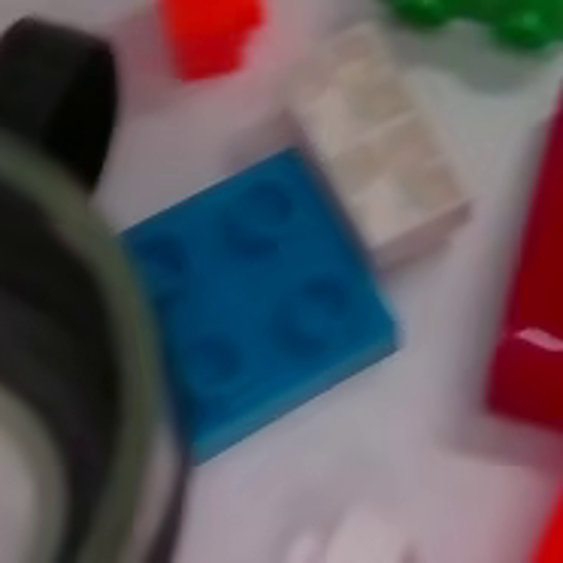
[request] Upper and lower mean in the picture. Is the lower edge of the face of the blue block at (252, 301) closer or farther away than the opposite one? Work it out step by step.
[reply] Normal (right, down, forward): [-0.01, -0.36, -0.93]
Result: closer
